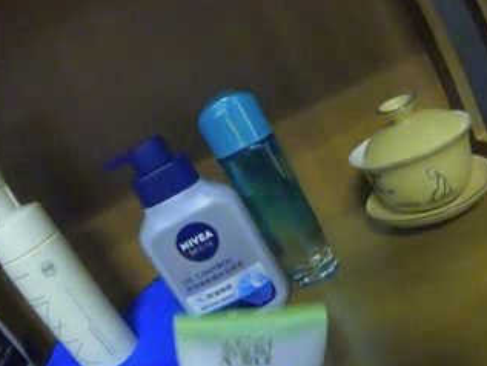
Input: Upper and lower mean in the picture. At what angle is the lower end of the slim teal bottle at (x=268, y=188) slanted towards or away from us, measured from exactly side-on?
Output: away from us by 17 degrees
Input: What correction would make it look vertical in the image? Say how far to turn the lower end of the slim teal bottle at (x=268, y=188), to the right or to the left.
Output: turn it to the left by 28 degrees
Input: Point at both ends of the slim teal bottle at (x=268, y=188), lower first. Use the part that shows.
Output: (x=318, y=281) and (x=217, y=96)
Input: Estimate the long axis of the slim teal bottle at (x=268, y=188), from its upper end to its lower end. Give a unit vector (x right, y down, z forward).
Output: (0.42, 0.87, 0.24)
